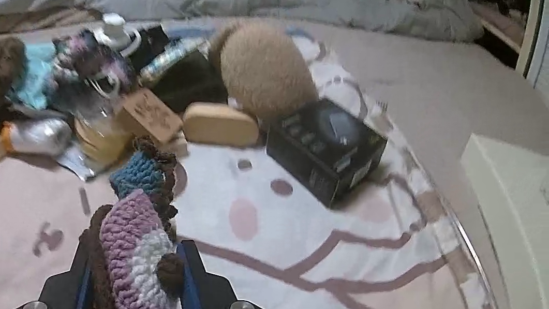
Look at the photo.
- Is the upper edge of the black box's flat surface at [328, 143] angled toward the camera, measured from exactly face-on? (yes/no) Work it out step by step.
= Normal (right, down, forward): (0.10, -0.72, -0.69)
Result: No.
